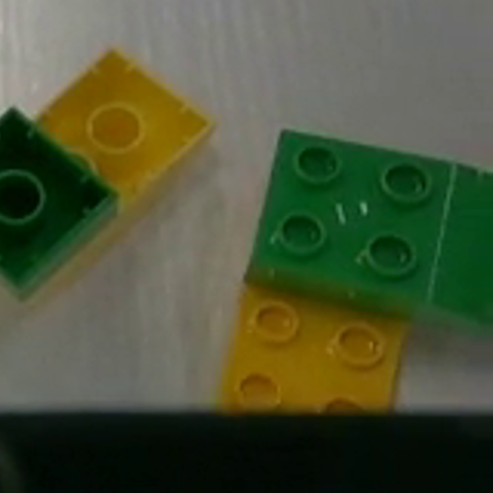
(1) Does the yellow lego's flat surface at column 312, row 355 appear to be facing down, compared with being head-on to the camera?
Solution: No
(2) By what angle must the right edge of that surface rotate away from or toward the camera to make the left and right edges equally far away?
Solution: Turn it 9 degrees toward the camera
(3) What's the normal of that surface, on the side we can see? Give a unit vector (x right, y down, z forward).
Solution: [0.12, -0.22, -0.97]
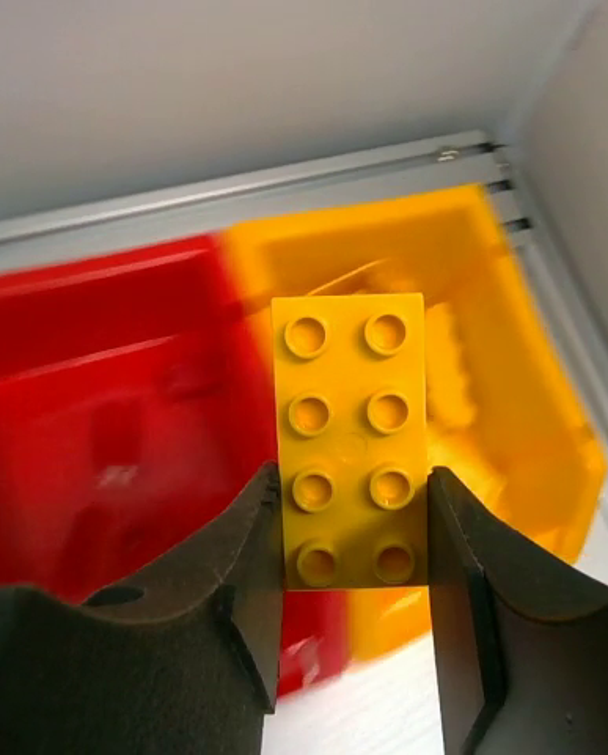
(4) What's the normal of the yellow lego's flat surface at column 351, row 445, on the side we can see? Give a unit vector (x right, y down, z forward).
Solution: [-0.05, 0.02, -1.00]
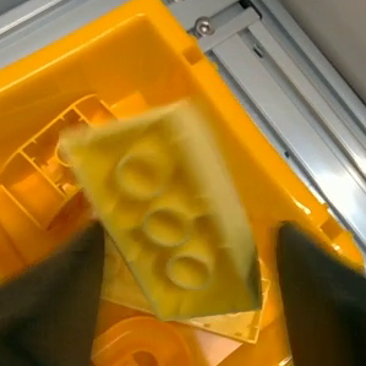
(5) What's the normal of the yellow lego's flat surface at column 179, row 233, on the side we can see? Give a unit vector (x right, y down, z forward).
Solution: [-0.12, 0.22, -0.97]
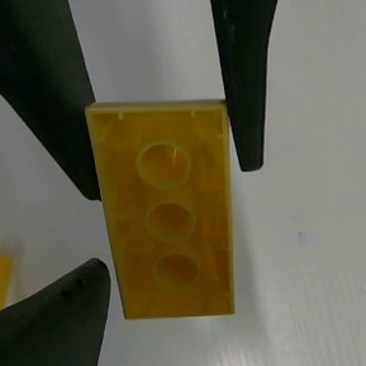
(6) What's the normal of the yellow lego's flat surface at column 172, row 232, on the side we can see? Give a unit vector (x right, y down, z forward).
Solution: [-0.04, 0.44, -0.89]
